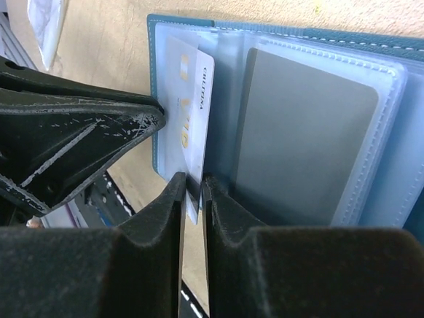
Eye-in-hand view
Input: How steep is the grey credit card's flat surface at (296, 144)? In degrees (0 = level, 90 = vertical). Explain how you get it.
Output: Normal (right, down, forward): x=-0.82, y=0.23, z=-0.53
Up: x=-0.73, y=0.29, z=-0.63
Result: 8°
